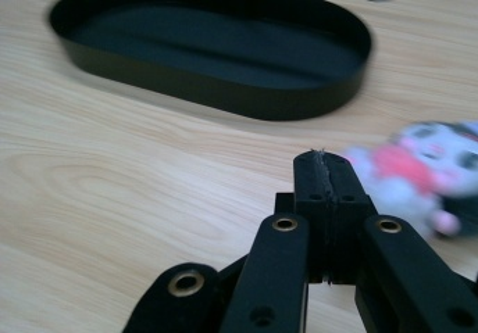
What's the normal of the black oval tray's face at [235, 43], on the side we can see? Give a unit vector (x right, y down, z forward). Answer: (-0.11, -0.63, -0.77)
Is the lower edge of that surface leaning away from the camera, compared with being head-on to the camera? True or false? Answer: false
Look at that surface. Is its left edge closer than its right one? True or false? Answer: false
